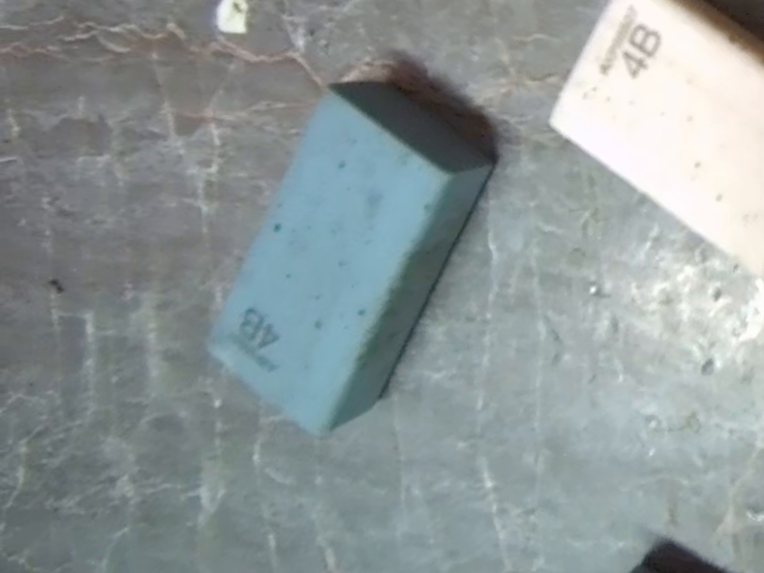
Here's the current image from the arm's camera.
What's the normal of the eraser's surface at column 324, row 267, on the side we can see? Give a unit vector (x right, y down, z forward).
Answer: [-0.73, 0.24, -0.64]
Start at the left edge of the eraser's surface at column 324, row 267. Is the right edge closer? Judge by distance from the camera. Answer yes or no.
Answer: Yes
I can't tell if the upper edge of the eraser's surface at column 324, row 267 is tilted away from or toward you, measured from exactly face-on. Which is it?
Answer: Toward
